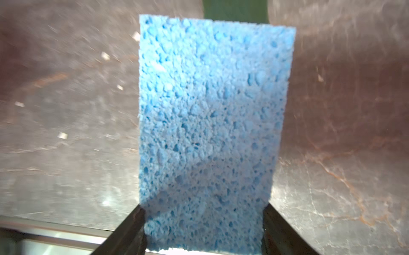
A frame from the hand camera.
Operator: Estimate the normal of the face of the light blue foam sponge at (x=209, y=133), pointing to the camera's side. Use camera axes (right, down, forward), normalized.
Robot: x=0.02, y=0.13, z=-0.99
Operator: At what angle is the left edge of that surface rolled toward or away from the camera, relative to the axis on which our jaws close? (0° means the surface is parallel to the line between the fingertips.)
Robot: away by 1 degree
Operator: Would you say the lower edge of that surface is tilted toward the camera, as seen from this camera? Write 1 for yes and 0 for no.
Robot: 0
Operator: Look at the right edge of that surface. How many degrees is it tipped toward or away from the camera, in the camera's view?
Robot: away by 3 degrees
